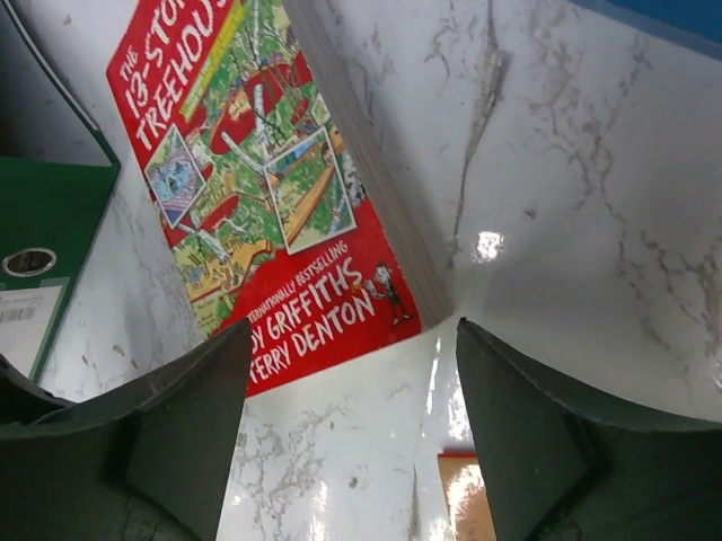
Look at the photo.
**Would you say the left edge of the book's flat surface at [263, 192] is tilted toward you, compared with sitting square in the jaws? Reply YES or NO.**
NO

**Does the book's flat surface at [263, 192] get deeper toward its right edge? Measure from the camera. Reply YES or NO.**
NO

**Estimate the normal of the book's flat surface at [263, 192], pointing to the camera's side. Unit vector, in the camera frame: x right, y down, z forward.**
[-0.59, 0.15, -0.79]

